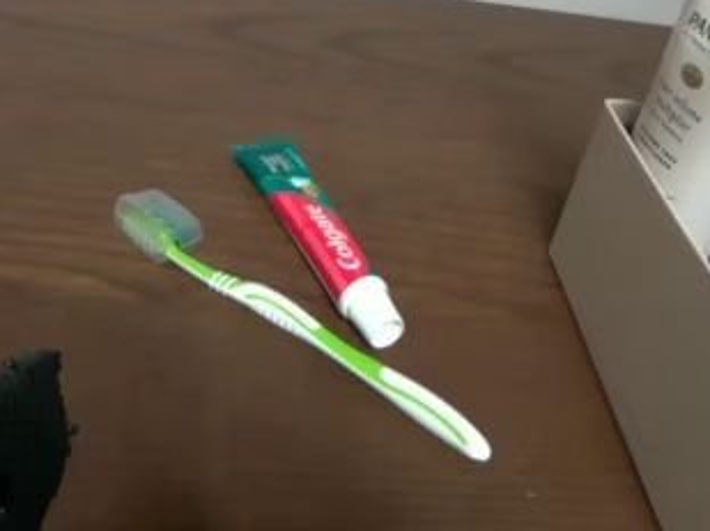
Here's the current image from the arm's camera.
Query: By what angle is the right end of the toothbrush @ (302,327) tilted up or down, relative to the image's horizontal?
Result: down by 33°
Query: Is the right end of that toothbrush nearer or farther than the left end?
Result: nearer
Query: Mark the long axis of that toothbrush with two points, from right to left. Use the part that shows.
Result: (493,449) and (114,205)
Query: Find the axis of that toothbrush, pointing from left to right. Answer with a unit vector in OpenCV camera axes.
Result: x=0.81, y=0.47, z=-0.33
